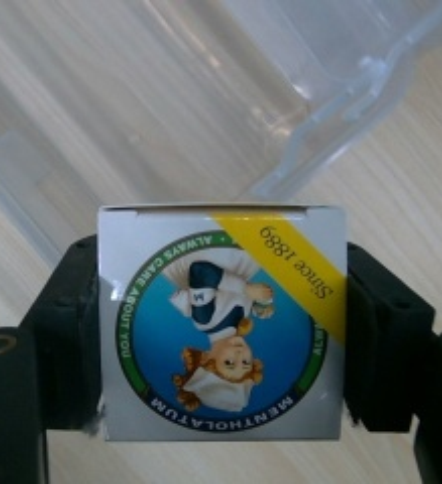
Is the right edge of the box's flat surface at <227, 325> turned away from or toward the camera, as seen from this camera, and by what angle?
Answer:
6 degrees away
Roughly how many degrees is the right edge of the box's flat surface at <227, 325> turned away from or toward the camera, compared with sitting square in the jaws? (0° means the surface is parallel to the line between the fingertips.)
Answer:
1 degree toward
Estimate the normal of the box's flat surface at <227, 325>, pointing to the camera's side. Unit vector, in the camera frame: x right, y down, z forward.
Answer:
[0.10, 0.04, -0.99]
